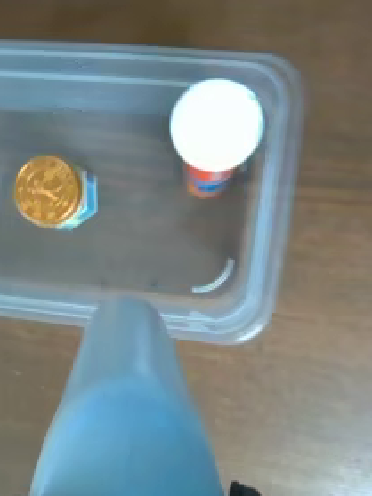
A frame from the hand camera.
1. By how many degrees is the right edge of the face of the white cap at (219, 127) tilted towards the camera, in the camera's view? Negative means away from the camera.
0
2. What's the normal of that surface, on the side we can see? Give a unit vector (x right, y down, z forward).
(-0.04, -0.03, -1.00)
